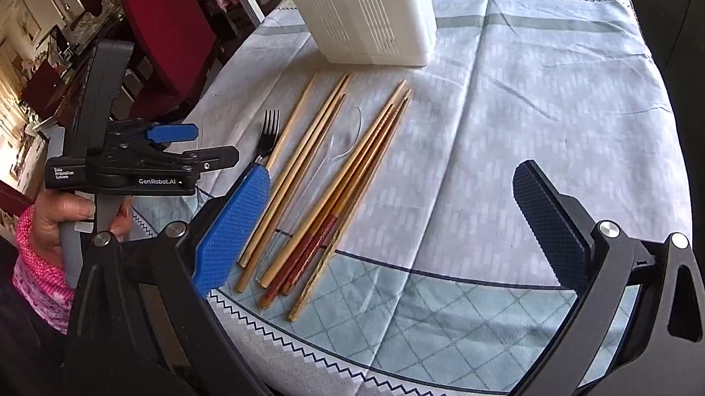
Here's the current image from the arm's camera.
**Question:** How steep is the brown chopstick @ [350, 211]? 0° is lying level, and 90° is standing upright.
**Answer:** 1 degree

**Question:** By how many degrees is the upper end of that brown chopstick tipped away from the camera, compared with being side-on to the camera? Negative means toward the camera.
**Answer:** 11

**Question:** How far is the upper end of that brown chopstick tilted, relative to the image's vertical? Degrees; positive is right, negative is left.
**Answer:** 28

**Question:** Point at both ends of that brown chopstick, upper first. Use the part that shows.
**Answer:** [409, 97] and [290, 321]

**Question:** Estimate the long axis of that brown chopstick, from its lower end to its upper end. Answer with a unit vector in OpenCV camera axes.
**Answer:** [0.45, -0.87, 0.20]

